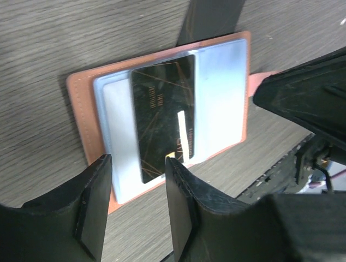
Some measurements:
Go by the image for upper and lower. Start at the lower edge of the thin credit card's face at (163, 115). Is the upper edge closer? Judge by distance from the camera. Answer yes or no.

Yes.

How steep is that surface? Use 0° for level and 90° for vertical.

0°.

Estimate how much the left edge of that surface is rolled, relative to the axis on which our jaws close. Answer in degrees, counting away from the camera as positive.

-33

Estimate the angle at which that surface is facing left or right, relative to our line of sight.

40° right.

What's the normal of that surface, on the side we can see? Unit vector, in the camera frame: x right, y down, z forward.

[0.64, 0.33, -0.69]

